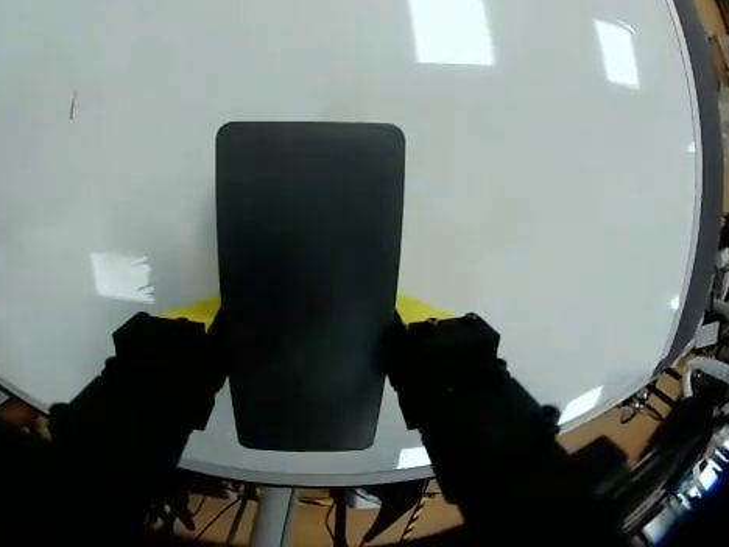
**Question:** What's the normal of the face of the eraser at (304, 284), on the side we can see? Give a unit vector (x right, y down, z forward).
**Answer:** x=0.17, y=0.32, z=-0.93

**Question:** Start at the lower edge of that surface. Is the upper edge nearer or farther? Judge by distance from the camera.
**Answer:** Nearer

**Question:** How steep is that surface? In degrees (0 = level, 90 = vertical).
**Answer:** 4°

